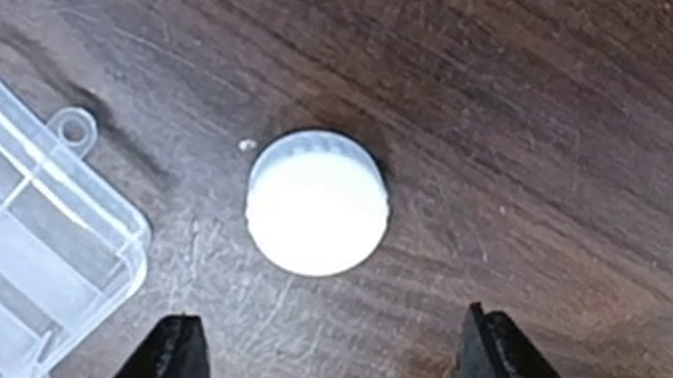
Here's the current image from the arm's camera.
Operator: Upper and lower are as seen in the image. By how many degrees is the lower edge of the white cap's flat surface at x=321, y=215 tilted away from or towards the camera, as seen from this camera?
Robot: away by 24°
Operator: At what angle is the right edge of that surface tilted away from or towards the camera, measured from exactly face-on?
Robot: 0°
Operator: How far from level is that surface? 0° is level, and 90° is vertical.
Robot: 2°
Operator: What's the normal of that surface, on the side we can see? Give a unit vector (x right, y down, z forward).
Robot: (0.03, 0.38, -0.93)
